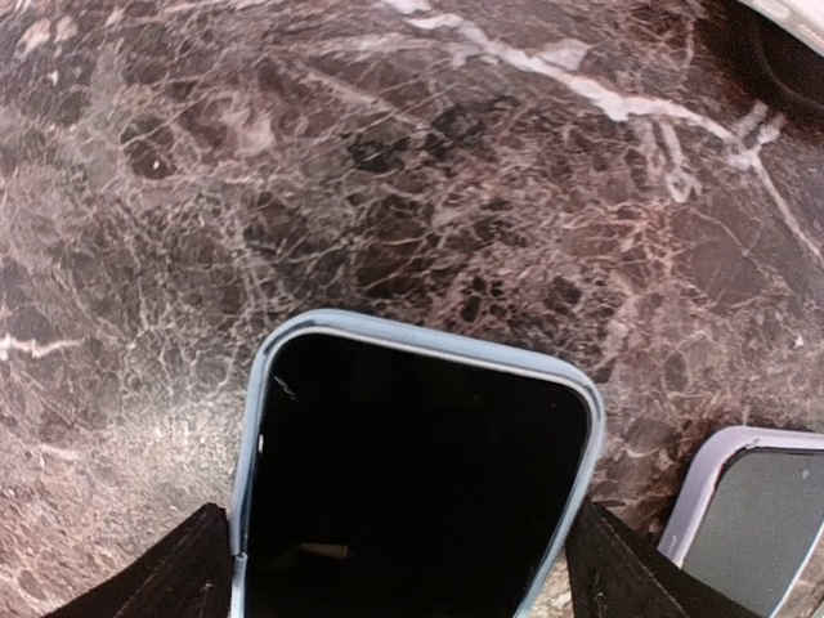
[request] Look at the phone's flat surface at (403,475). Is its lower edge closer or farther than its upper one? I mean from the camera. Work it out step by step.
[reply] Normal (right, down, forward): [0.02, 0.08, -1.00]
Result: Farther.
